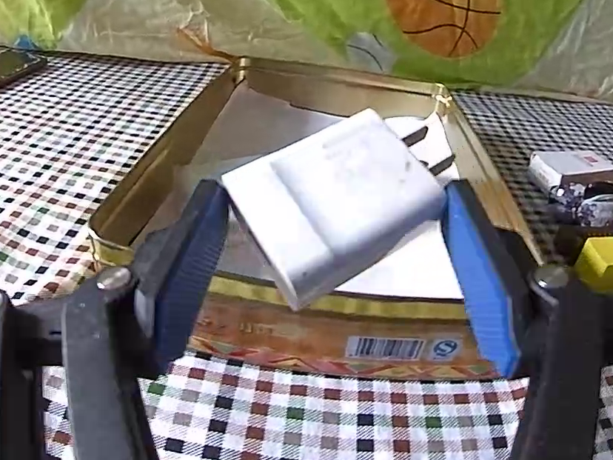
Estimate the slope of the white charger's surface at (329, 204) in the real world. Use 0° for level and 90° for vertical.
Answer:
29°.
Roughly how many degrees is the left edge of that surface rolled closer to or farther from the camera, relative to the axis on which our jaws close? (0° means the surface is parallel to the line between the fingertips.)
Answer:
4° closer.
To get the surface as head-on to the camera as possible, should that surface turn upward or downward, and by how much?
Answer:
Turn it 27° down.
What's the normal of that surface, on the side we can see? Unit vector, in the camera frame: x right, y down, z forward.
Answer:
x=0.05, y=-0.41, z=-0.91
